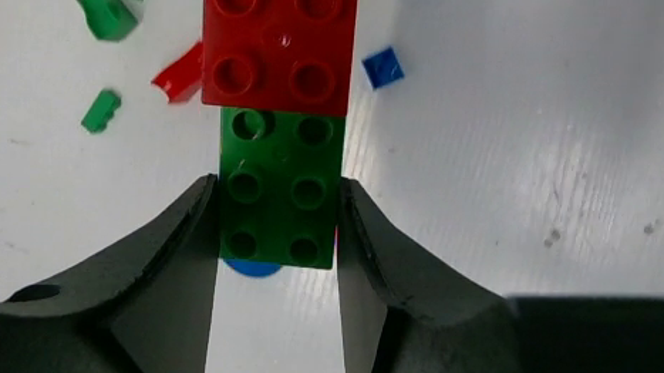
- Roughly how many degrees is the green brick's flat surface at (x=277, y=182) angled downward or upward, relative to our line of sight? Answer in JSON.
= {"direction": "down", "degrees": 22}
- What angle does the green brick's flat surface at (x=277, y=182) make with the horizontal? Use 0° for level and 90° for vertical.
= 15°
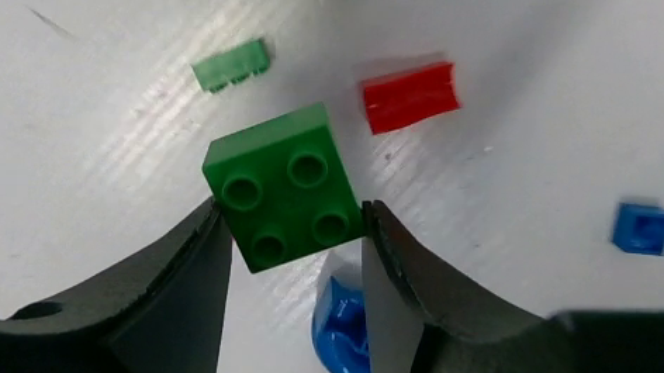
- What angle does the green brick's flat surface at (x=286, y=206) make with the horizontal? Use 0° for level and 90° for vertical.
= 3°
